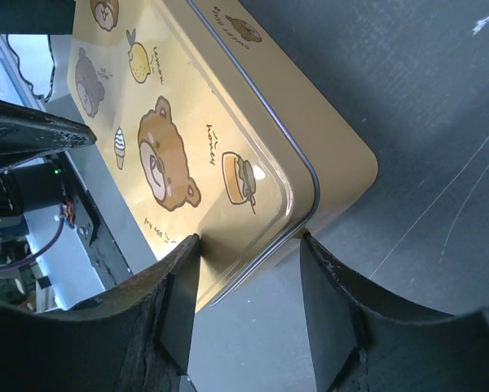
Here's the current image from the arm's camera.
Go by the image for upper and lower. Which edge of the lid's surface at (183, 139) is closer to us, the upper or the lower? Upper
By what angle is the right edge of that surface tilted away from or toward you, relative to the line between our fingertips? Toward by 44 degrees
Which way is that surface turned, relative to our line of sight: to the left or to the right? Left
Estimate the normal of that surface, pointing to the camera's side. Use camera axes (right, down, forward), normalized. [-0.72, 0.21, -0.67]
